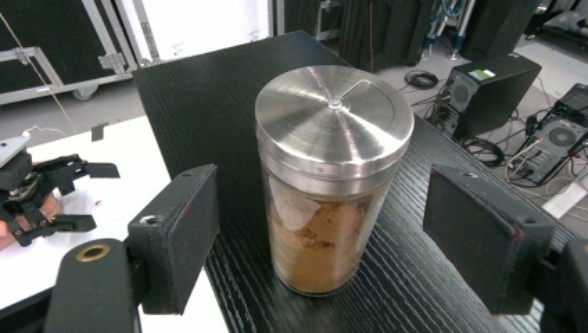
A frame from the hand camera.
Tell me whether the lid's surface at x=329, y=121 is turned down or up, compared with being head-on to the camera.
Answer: up
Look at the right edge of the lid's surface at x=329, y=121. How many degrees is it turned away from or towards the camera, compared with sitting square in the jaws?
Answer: away from the camera by 1 deg
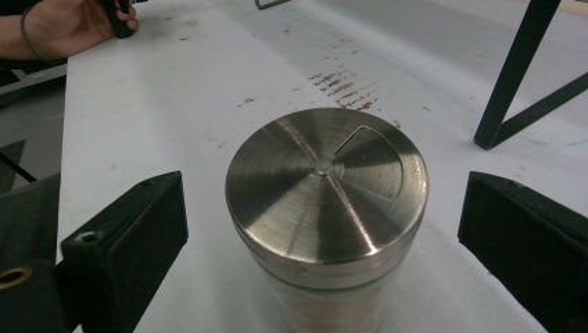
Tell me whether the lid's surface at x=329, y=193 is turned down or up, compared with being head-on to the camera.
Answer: up
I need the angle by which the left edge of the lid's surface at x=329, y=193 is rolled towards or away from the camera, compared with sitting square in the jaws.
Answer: away from the camera by 7 deg
